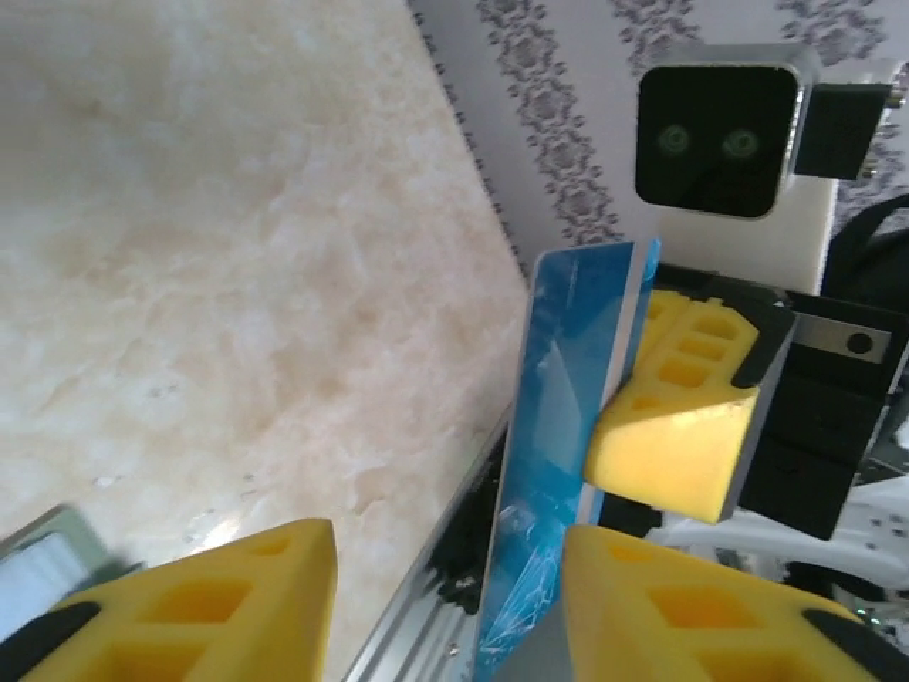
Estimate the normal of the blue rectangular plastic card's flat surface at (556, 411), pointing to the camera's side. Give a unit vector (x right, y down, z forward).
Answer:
(0.77, 0.27, -0.57)
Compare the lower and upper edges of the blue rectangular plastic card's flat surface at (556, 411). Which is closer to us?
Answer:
upper
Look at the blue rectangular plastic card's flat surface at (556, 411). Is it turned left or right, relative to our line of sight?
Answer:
right
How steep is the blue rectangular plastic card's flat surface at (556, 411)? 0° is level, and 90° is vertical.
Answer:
27°
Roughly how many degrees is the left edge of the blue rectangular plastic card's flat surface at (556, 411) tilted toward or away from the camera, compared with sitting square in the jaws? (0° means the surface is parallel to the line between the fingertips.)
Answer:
50° toward
